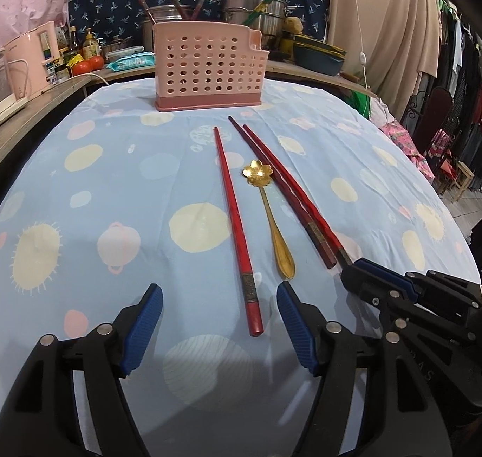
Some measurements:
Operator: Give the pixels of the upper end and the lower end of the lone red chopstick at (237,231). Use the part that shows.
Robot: (215,127) and (257,336)
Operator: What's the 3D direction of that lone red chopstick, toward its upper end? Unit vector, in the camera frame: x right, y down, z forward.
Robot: x=-0.17, y=-0.79, z=0.58
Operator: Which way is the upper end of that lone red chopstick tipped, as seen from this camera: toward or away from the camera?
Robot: Away from the camera.
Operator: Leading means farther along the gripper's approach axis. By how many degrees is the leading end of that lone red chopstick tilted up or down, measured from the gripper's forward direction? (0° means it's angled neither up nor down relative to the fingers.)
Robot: 37° up.
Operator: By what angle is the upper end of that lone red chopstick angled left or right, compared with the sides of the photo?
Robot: 11° left.
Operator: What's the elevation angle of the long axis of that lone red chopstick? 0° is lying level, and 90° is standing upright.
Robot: 0°.
